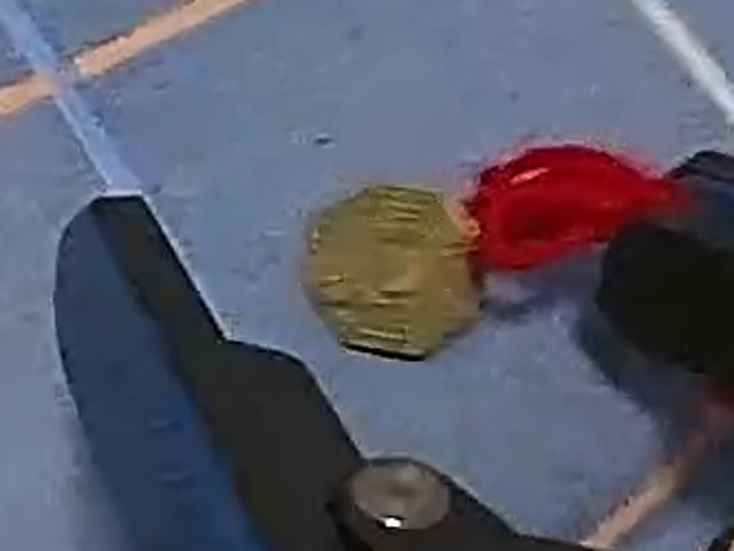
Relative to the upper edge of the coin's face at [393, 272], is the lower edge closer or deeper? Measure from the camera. closer
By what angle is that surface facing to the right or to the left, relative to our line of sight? 20° right
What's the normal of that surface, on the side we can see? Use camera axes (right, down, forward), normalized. x=0.30, y=-0.45, z=-0.84
